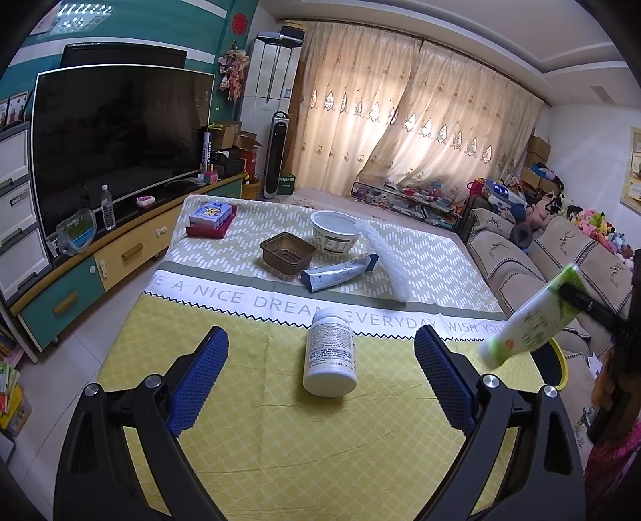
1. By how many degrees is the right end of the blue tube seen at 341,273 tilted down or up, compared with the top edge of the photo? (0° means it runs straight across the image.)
up by 18 degrees
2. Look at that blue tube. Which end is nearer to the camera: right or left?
the left end
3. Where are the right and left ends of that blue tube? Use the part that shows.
379,260 and 302,285
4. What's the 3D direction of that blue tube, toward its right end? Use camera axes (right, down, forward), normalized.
x=0.82, y=-0.22, z=0.52
